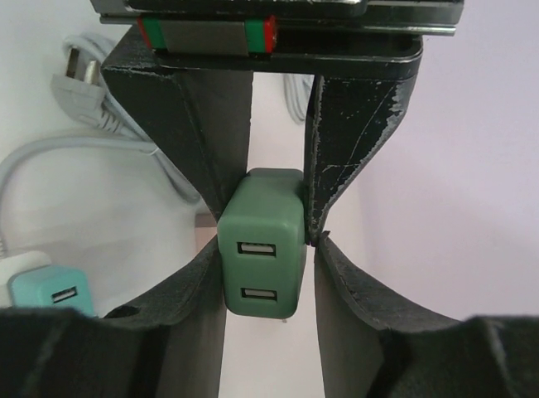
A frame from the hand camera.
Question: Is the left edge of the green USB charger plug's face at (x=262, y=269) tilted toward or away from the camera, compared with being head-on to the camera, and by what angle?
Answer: 10° away from the camera

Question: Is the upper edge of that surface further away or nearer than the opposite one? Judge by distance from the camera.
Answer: Nearer

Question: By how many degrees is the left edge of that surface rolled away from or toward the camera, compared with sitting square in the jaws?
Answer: 6° away from the camera

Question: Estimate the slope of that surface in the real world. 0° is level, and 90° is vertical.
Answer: 68°

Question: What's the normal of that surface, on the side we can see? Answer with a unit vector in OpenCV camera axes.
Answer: [-0.12, 0.49, -0.86]

